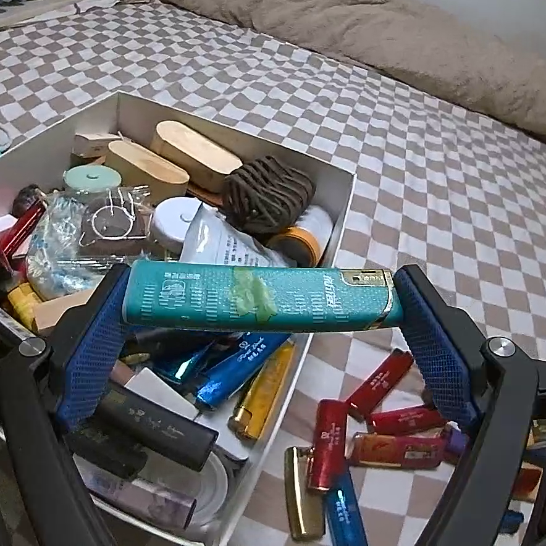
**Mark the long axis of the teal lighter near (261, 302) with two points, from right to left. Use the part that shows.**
(402, 298) and (122, 293)

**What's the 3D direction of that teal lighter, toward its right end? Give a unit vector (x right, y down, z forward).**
[1.00, 0.02, 0.08]

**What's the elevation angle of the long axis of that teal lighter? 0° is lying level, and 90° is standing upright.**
7°

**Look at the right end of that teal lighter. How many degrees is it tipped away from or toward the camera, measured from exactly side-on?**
4° away from the camera

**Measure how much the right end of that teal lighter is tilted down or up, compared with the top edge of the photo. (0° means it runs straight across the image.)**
1° down

